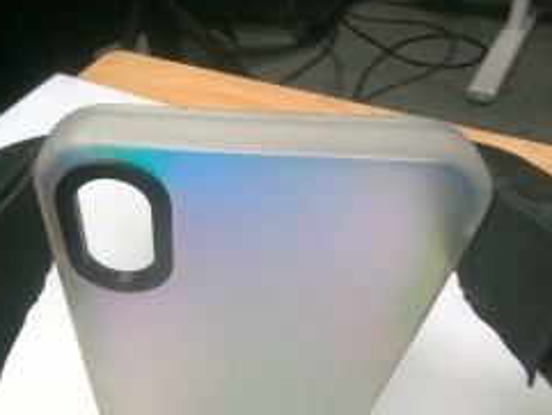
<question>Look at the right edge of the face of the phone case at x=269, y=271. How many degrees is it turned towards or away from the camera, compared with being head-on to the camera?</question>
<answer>away by 6 degrees</answer>
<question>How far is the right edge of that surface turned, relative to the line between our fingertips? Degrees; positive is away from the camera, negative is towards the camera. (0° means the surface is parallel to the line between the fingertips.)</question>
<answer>-3</answer>
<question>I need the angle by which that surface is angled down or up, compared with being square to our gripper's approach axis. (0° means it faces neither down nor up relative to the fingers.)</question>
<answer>down by 15 degrees</answer>
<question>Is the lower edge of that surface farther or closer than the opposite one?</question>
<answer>farther</answer>
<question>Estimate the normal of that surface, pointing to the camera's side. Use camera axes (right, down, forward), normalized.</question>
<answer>x=0.08, y=0.66, z=-0.75</answer>
